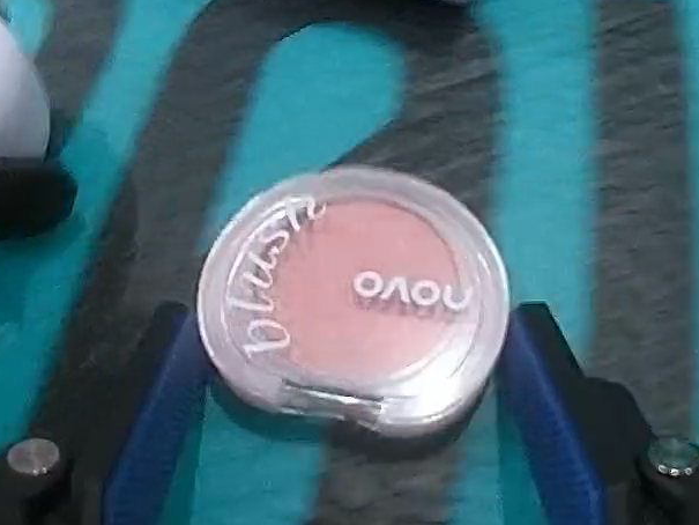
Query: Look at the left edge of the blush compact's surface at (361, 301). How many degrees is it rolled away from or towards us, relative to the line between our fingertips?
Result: away by 5 degrees
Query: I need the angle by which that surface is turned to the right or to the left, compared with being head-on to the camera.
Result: left by 4 degrees
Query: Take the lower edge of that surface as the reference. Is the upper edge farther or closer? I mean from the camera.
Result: farther
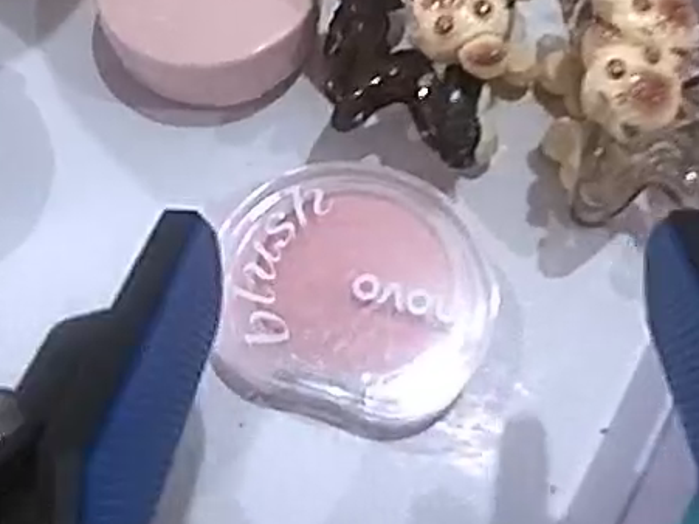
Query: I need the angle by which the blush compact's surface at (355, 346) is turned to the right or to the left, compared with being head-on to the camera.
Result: right by 2 degrees
